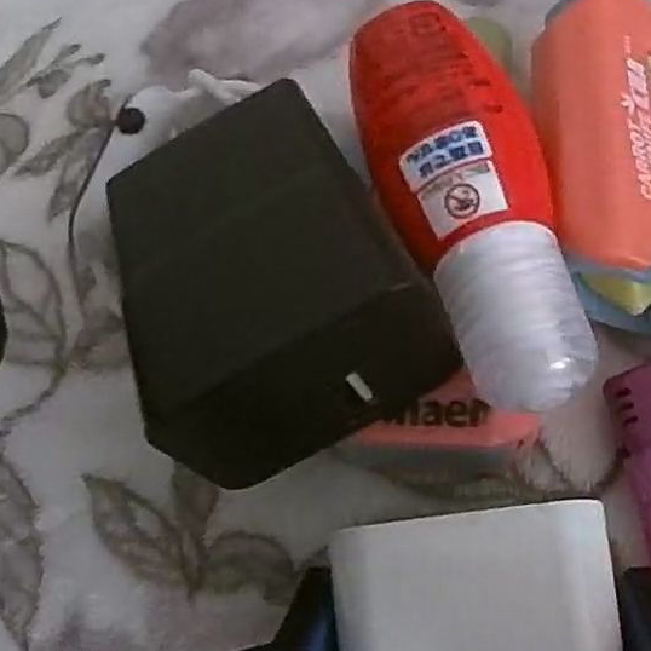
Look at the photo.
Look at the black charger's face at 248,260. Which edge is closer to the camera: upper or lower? Lower.
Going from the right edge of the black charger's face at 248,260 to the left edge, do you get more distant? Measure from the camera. Yes.
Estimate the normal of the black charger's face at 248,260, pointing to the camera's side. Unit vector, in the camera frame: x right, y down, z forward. x=-0.32, y=-0.49, z=-0.81
